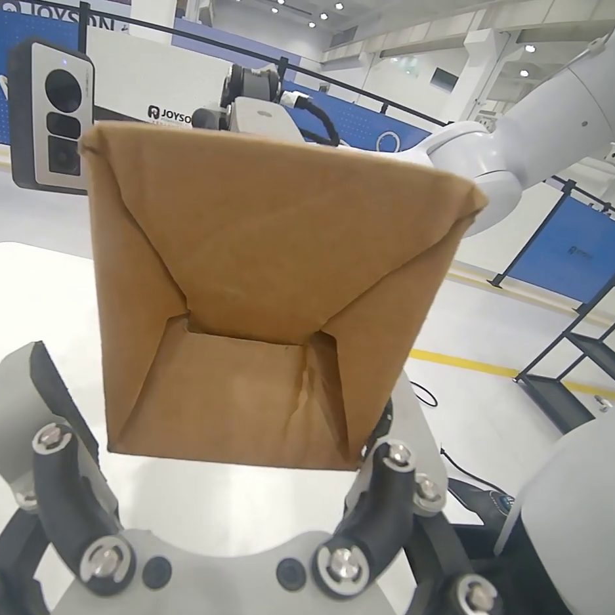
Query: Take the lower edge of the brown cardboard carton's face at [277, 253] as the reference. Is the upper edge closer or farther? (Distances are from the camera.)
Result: closer
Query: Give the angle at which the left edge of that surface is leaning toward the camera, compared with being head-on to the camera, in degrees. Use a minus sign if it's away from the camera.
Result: 4
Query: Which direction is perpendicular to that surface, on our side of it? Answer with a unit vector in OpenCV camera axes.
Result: x=0.13, y=0.56, z=-0.82
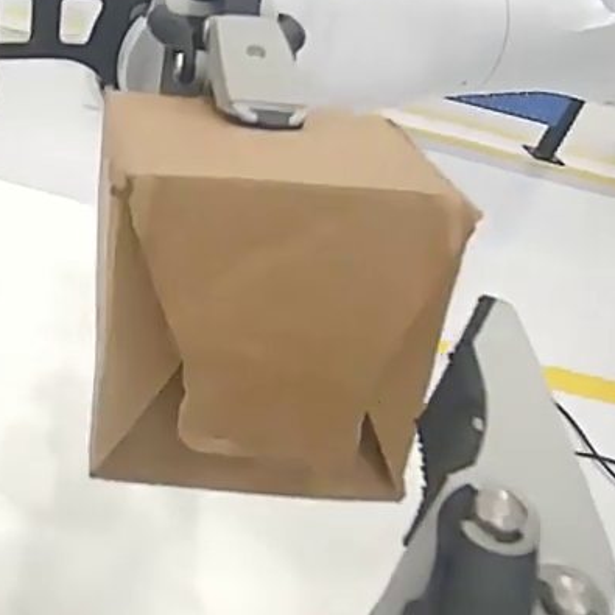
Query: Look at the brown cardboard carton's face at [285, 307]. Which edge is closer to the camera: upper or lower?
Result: upper
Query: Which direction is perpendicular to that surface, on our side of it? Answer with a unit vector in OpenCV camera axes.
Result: x=0.19, y=0.45, z=-0.87
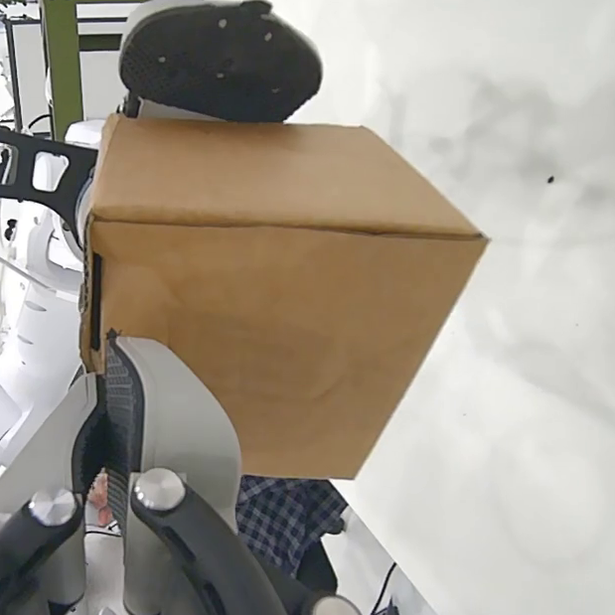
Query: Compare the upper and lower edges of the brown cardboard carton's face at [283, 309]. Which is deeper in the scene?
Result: lower
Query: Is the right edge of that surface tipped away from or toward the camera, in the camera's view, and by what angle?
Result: away by 13 degrees
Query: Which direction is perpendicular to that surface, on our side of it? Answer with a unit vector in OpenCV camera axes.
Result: x=0.23, y=0.48, z=-0.85
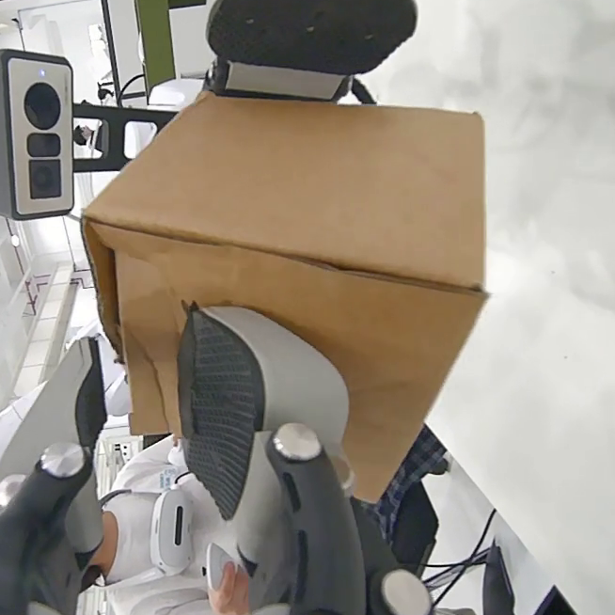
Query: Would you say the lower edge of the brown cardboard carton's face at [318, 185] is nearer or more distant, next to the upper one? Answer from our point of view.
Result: nearer
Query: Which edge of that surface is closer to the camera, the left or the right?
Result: left
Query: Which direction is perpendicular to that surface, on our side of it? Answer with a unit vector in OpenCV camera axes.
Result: x=0.10, y=-0.67, z=-0.74
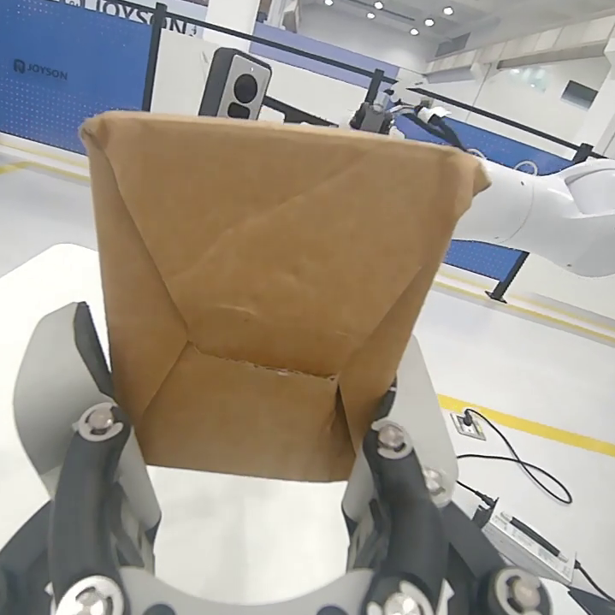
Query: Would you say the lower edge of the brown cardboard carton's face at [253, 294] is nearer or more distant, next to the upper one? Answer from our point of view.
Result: more distant
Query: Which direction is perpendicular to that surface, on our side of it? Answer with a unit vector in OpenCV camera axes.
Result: x=0.11, y=0.42, z=-0.90
